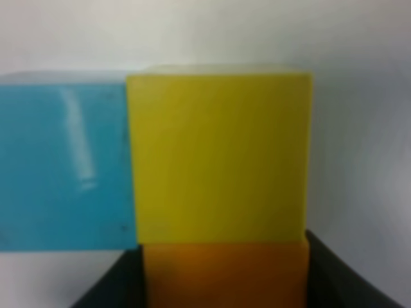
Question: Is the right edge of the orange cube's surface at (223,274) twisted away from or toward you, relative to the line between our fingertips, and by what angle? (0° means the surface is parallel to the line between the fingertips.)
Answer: Toward me by 2 degrees

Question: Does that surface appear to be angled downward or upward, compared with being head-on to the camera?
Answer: Downward

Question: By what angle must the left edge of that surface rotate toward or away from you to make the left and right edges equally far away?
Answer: Turn it away from me by 3 degrees

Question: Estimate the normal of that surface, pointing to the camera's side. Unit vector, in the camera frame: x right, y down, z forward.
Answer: x=0.00, y=0.31, z=-0.95

